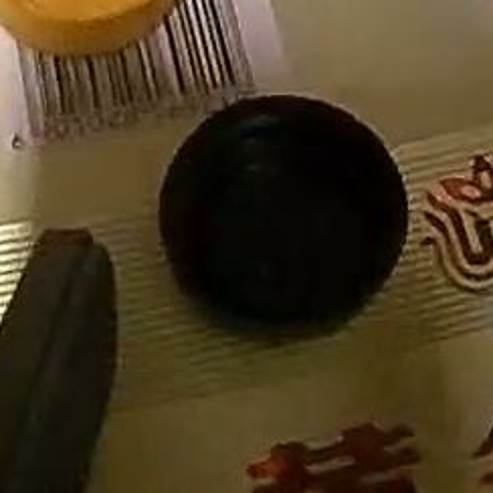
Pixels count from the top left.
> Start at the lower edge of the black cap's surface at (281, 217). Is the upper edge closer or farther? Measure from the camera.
farther
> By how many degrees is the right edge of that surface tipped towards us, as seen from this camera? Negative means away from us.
-6
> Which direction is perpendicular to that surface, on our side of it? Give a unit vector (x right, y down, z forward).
x=0.07, y=-0.19, z=-0.98
